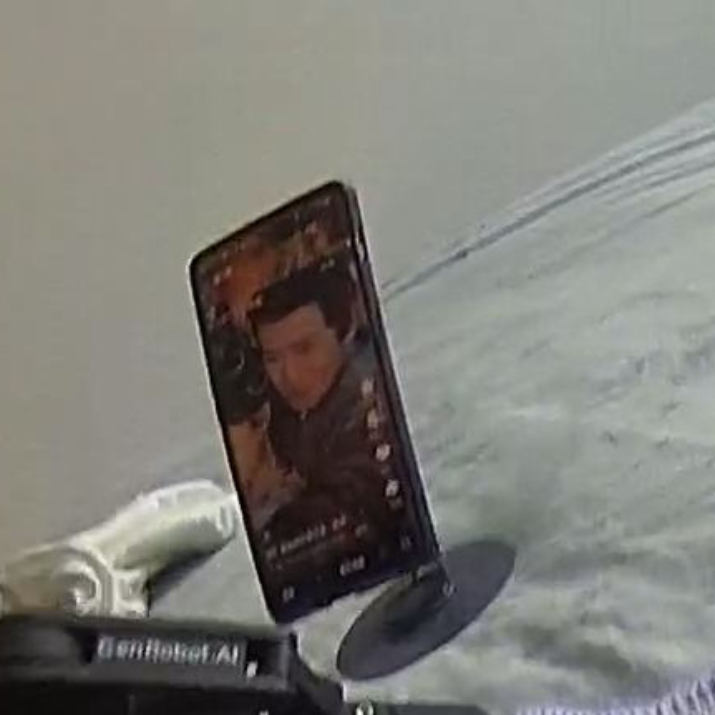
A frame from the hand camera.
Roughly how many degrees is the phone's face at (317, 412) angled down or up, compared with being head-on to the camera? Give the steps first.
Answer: Normal (right, down, forward): [-0.47, -0.10, -0.88]
Result: Up by 4 degrees.
